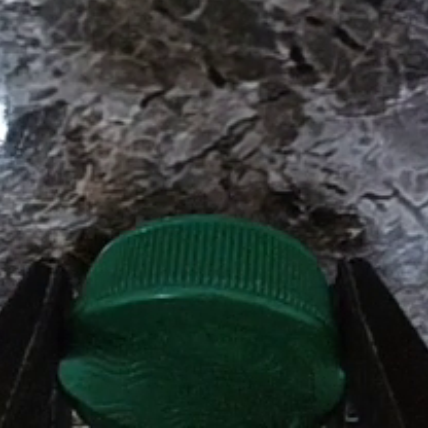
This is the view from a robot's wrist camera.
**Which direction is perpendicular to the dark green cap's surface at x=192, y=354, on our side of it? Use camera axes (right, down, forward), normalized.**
x=-0.06, y=0.54, z=-0.84

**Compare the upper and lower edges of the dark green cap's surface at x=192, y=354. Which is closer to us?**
The upper edge

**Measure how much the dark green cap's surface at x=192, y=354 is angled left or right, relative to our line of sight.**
Left by 7°

